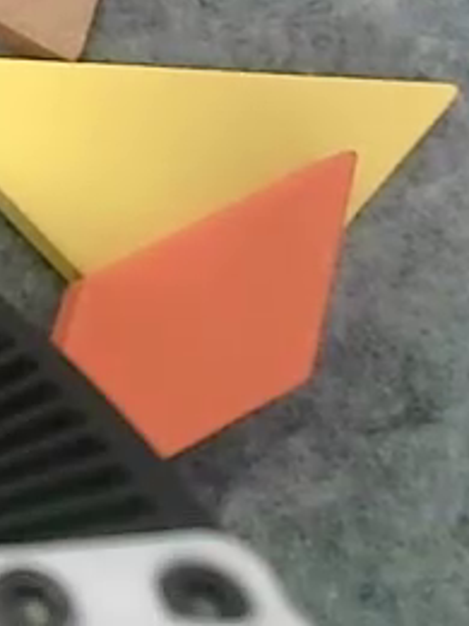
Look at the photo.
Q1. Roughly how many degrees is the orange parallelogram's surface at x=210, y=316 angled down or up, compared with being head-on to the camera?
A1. 7° up.

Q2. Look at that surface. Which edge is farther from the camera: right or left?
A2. The right edge.

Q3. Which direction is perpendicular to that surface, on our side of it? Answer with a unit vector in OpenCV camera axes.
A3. [0.43, -0.12, -0.89]

